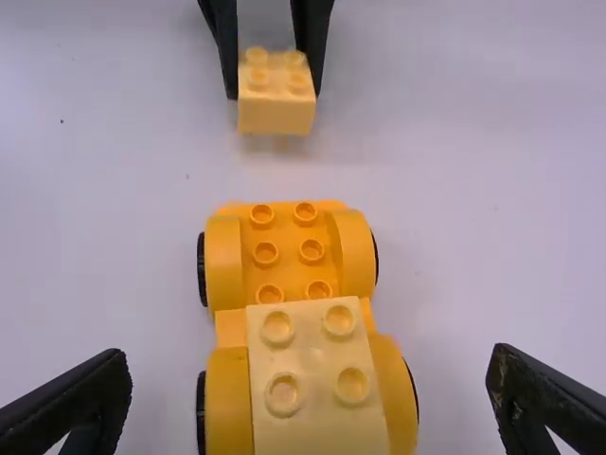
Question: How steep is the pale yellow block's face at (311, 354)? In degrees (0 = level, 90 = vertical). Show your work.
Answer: Normal (right, down, forward): (0.04, -0.50, -0.86)
Up: (0.11, -0.54, -0.83)
Result: 5°.

